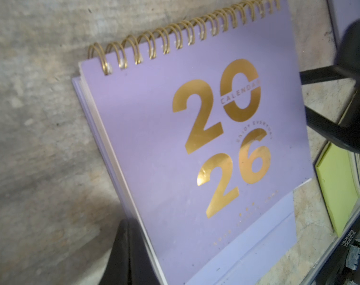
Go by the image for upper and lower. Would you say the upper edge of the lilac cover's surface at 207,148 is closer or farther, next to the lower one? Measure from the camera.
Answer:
Closer
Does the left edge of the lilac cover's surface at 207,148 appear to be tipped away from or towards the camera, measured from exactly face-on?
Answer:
Towards
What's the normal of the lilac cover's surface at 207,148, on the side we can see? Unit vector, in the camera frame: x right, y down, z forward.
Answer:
[0.60, 0.10, -0.79]
